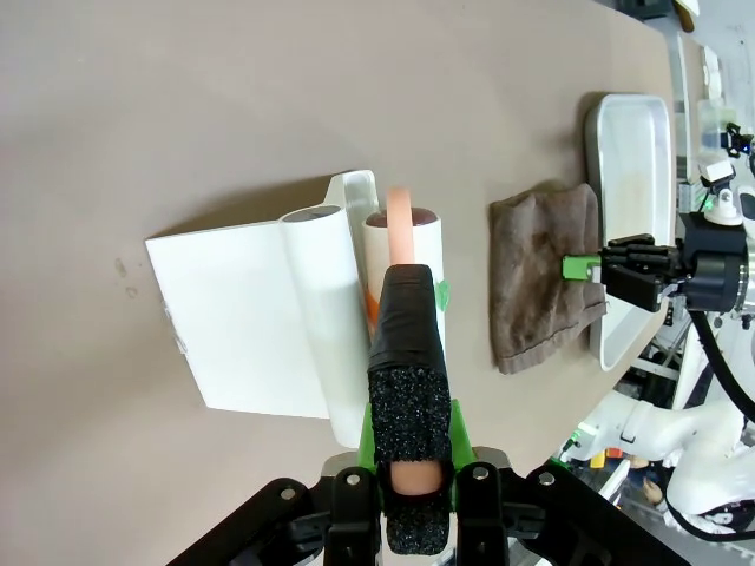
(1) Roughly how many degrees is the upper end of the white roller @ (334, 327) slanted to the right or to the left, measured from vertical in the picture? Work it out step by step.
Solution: Ends: upper (313, 206); lower (357, 447)
Result: 10 degrees left
